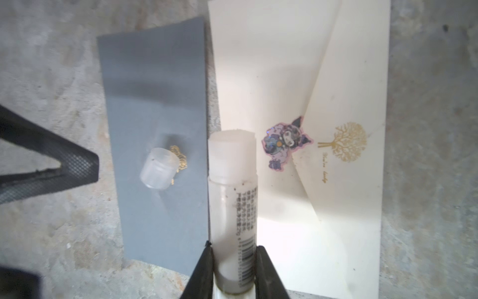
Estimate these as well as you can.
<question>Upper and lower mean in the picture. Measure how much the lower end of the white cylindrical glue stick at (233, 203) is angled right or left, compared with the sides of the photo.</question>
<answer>right by 2°</answer>
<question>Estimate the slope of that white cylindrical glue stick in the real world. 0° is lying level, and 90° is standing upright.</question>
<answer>0°</answer>
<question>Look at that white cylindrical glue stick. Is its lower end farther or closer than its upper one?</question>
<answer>farther</answer>
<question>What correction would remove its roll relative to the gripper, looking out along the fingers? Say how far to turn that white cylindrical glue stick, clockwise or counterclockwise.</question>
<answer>turn it clockwise by 2°</answer>
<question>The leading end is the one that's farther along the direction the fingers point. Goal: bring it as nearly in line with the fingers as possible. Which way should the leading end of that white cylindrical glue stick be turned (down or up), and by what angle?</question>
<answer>turn it down by 74°</answer>
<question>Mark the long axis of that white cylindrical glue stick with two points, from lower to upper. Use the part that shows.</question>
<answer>(235, 293) and (231, 130)</answer>
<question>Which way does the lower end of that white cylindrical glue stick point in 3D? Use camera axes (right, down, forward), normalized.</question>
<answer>[0.03, 0.99, 0.13]</answer>
